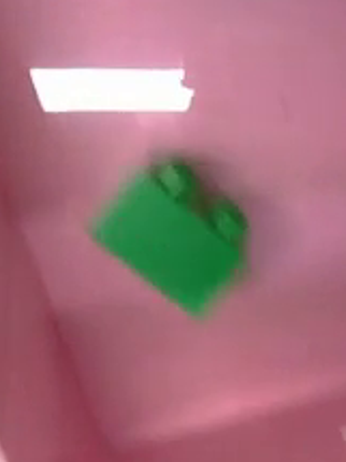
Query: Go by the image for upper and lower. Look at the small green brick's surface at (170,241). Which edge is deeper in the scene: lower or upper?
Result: the lower edge
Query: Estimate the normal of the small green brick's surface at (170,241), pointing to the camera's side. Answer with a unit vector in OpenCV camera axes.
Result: (-0.07, 0.16, -0.98)
